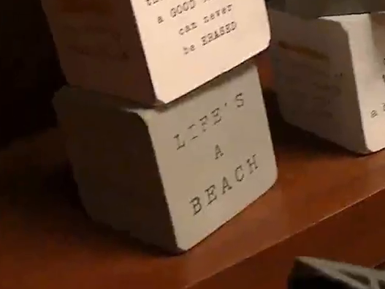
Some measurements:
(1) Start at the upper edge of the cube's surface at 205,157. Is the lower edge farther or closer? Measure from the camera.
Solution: Farther
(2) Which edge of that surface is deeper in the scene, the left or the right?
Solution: The right edge
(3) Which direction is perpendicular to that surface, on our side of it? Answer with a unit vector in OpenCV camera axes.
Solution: x=0.70, y=0.16, z=-0.69
